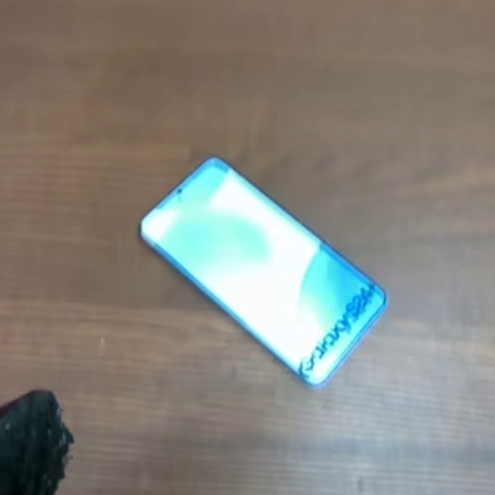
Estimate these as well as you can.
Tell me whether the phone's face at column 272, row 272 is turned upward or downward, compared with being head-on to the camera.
Up
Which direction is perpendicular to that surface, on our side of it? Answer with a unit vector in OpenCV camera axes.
(-0.08, -0.35, -0.93)
